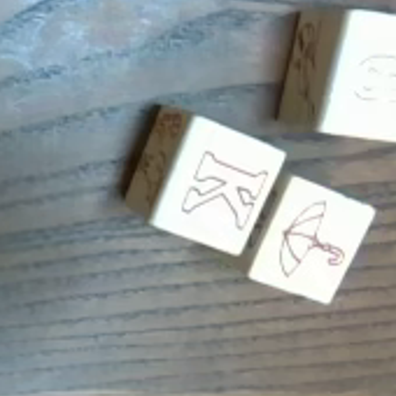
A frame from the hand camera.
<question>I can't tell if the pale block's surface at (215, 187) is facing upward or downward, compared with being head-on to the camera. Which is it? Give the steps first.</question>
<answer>Normal (right, down, forward): (0.35, 0.19, -0.92)
Result: downward</answer>
